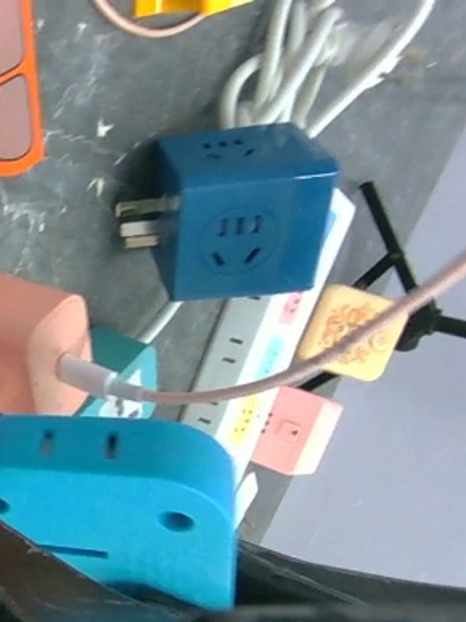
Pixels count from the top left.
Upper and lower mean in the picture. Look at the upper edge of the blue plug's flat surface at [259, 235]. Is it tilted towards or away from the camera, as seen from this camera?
towards
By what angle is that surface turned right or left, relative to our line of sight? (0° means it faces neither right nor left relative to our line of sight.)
right by 16°
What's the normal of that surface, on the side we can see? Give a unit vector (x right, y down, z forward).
(0.21, 0.48, -0.85)
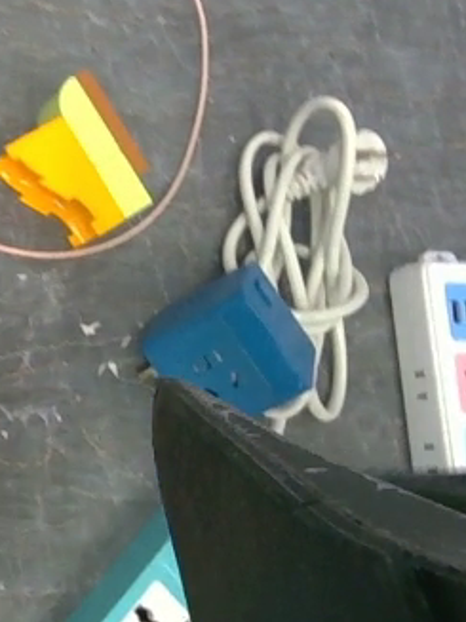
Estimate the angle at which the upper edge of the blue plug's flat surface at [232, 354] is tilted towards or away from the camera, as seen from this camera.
towards by 20°
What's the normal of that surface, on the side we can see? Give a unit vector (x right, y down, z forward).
(-0.18, 0.30, -0.94)
